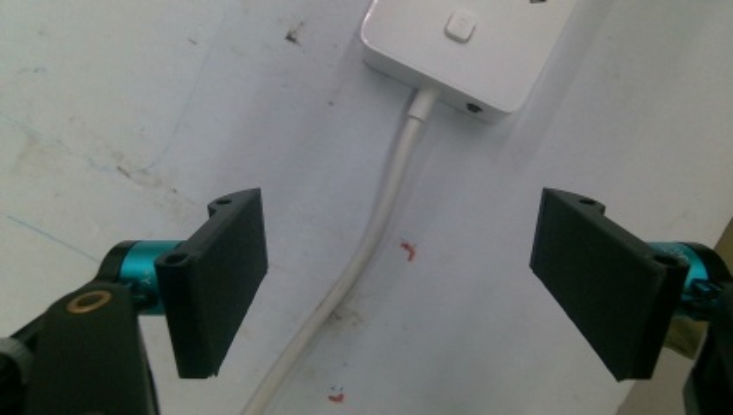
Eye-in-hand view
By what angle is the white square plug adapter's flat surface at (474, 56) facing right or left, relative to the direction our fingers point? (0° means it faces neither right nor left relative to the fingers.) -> left by 4 degrees
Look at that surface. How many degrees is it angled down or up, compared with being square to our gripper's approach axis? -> up by 13 degrees
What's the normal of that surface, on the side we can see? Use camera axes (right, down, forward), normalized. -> (-0.06, 0.08, -0.99)
